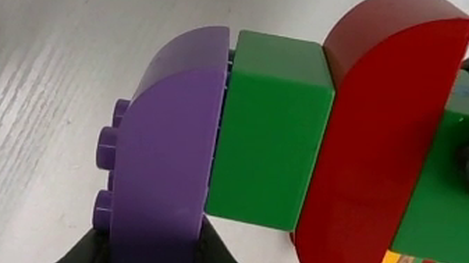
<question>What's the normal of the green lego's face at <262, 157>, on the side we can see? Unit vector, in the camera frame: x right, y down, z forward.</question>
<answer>(-0.14, 0.34, -0.93)</answer>
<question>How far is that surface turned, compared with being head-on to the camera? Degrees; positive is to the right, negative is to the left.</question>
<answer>-6</answer>
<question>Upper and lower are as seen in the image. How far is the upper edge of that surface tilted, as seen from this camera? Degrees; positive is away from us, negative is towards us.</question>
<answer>-22</answer>
